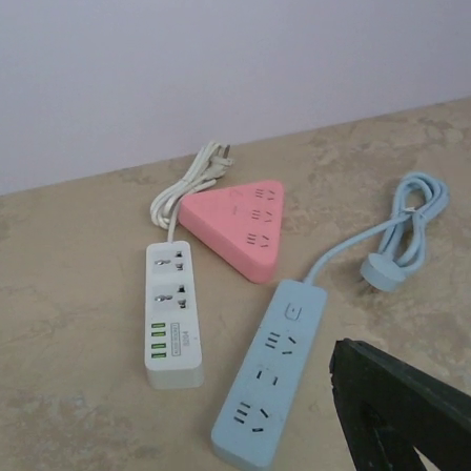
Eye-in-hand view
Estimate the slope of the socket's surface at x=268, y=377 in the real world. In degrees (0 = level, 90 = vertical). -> 0°.
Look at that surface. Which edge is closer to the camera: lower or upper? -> Lower.
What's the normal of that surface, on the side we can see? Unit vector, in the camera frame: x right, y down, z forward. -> x=0.00, y=-0.75, z=-0.66
